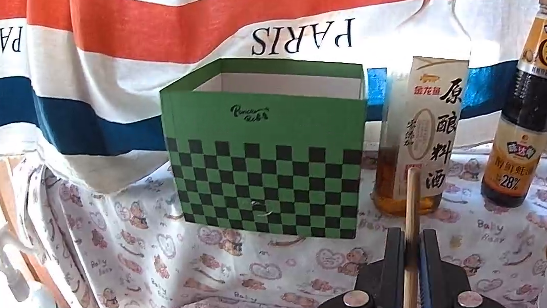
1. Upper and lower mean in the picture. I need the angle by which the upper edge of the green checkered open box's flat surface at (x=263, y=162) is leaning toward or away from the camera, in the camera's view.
toward the camera by 31 degrees
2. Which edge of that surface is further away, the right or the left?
the left edge
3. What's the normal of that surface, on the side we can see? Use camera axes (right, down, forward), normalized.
(-0.24, 0.47, -0.85)
